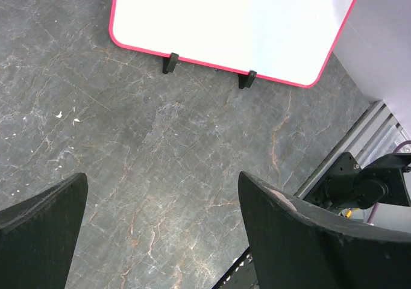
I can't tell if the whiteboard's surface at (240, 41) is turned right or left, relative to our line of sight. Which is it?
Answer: Right.
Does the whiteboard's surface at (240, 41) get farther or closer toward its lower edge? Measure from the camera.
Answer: Farther.
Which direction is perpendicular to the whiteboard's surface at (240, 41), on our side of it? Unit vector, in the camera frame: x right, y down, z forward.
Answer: [0.39, 0.45, -0.80]
